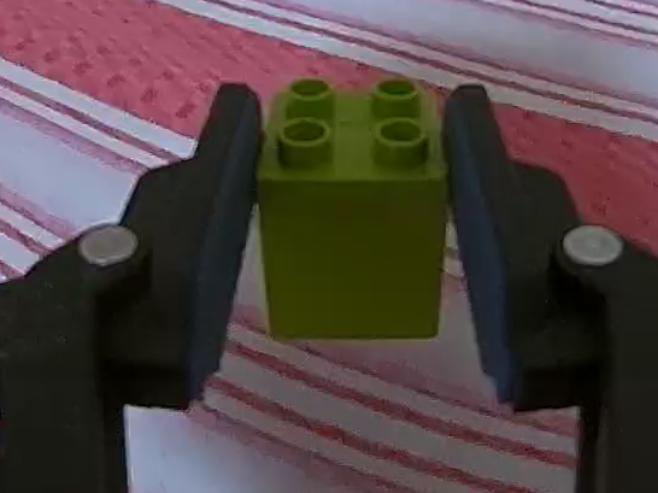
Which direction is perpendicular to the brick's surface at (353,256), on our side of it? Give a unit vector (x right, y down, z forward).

(-0.05, 0.75, -0.66)

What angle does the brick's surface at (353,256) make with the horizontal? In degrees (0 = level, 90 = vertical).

81°.

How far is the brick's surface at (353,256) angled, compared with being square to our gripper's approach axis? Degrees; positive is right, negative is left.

-2

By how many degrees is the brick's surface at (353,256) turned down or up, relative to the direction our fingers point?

Down by 8°.

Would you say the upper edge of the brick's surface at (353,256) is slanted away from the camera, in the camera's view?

No.

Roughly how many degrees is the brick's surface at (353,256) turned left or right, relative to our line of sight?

Left by 2°.

